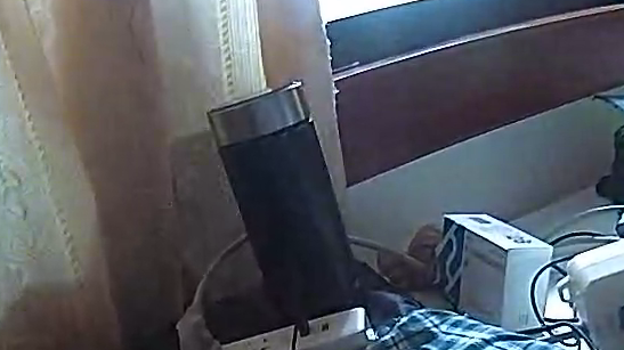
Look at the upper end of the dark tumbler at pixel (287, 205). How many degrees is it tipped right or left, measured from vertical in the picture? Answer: 17 degrees left
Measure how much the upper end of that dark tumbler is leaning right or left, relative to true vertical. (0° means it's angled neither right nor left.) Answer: 2 degrees right
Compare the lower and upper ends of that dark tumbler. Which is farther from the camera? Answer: lower
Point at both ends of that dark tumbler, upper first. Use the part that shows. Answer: (253, 94) and (322, 316)
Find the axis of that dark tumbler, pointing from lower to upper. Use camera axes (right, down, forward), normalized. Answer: (-0.28, -0.95, -0.16)
